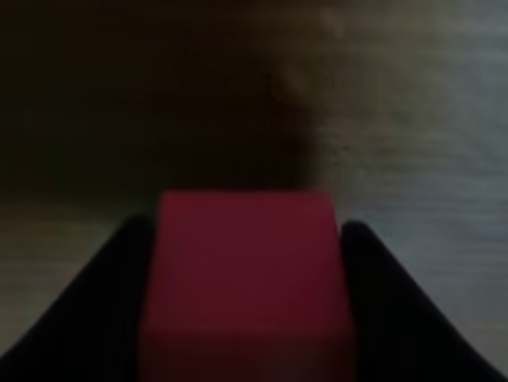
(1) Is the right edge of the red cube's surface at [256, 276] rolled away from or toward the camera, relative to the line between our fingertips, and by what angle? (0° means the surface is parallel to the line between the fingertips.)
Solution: away from the camera by 1°
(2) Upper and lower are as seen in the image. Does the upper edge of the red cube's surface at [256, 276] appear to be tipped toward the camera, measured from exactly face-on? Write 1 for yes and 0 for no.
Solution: 0
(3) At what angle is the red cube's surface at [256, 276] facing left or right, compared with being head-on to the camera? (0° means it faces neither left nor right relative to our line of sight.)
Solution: right by 1°
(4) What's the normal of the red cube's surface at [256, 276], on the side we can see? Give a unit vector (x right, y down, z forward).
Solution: [0.01, -0.75, -0.66]
